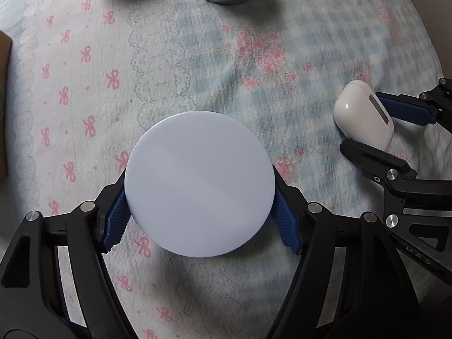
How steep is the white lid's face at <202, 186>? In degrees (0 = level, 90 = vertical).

3°

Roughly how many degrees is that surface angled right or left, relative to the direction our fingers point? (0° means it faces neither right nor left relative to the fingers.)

4° left

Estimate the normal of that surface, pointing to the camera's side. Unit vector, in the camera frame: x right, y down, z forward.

[0.06, -0.03, -1.00]

